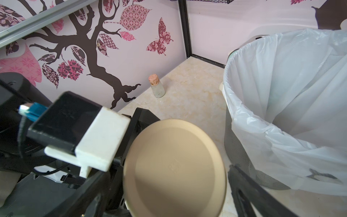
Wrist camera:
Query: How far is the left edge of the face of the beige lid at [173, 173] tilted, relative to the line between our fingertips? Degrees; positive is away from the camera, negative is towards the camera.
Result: -4
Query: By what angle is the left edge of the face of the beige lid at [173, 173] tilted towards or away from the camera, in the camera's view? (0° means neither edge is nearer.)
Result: Towards by 5°
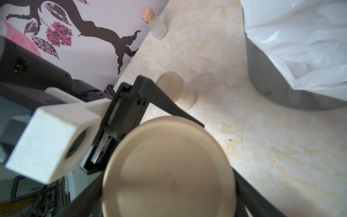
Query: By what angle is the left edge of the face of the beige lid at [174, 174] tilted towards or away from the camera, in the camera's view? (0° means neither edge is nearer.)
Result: 0°
